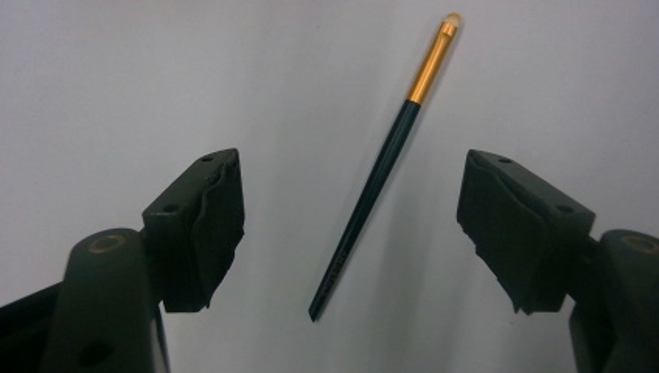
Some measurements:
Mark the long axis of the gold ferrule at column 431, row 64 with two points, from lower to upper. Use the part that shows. column 413, row 102 and column 451, row 23
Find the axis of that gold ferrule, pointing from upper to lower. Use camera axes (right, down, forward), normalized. x=-0.42, y=0.90, z=0.10
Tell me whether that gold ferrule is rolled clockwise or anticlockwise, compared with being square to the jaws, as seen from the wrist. Clockwise.
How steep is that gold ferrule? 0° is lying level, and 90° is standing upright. 1°.
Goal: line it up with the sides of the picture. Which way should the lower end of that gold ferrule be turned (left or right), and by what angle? Turn it 26° right.
